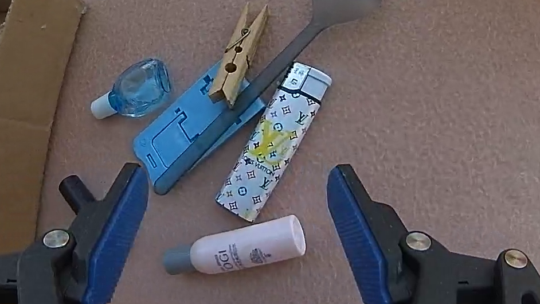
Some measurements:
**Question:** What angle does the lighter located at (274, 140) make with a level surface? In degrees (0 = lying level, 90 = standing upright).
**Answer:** 0°

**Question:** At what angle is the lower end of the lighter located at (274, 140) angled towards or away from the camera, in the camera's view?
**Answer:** 0°

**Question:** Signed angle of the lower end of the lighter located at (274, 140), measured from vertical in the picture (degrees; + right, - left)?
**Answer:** -28

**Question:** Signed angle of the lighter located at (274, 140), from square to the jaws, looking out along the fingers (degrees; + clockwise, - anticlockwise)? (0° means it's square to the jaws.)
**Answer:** 29

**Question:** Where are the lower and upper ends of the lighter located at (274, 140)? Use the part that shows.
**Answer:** (234, 213) and (311, 66)

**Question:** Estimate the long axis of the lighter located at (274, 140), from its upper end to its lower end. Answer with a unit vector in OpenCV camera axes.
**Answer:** x=-0.46, y=0.88, z=0.04

